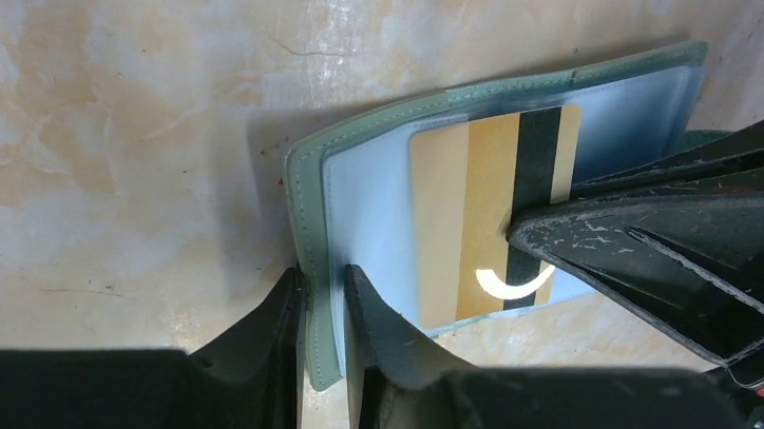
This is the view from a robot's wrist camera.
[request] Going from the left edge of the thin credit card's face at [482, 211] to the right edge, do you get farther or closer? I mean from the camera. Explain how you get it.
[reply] Normal (right, down, forward): (0.27, 0.50, -0.82)
Result: farther
